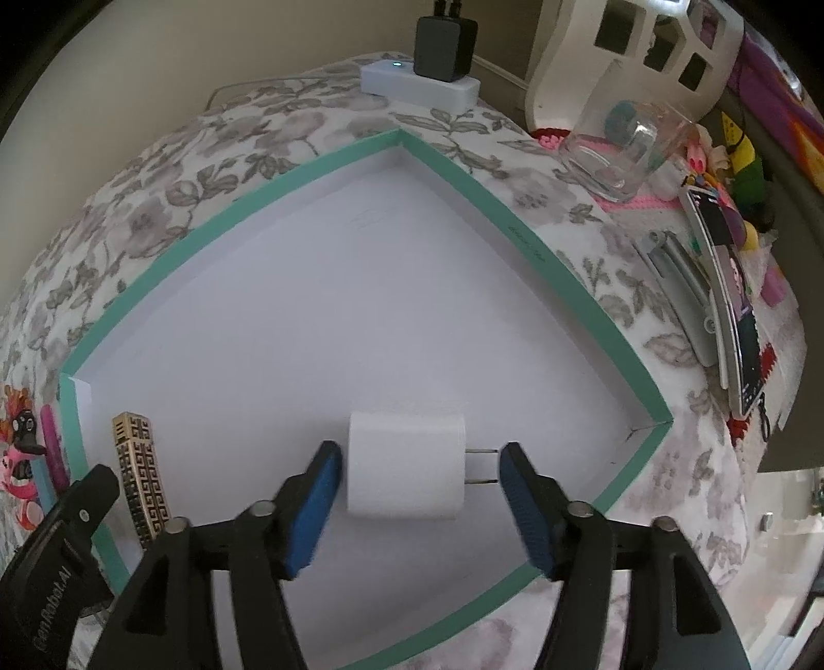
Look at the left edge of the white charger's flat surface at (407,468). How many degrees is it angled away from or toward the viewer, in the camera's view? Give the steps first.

Normal (right, down, forward): x=0.00, y=-0.34, z=-0.94
Result: Away by 1 deg.

